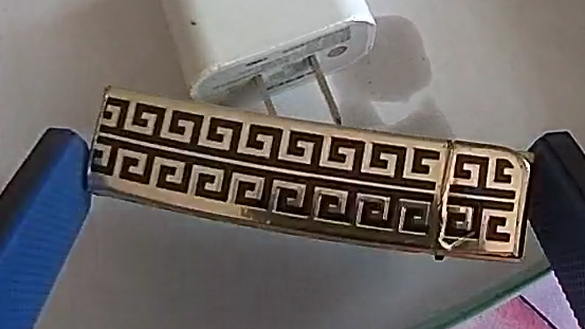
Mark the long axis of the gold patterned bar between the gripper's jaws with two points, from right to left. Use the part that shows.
529,209 and 94,135
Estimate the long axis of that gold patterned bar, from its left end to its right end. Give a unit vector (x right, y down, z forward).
x=0.97, y=0.17, z=-0.15
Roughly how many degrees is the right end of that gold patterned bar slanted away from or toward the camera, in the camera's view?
Toward the camera by 8 degrees.
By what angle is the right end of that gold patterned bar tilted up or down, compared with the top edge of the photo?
Down by 10 degrees.
